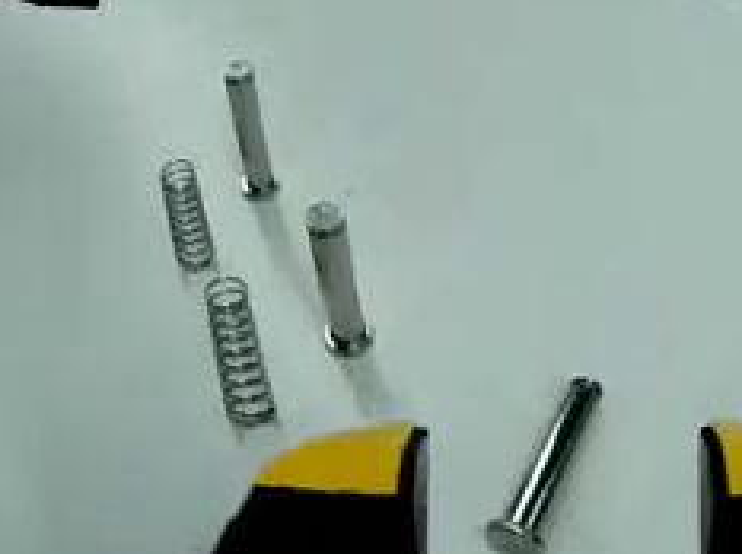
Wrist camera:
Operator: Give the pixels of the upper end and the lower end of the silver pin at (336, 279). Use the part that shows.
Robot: (323, 202) and (352, 355)
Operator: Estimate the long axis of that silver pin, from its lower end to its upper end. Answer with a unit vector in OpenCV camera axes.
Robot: [-0.08, -0.65, -0.76]
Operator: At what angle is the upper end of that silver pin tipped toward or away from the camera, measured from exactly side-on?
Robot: 50° toward.
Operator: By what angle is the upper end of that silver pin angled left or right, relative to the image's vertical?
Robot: 11° left.
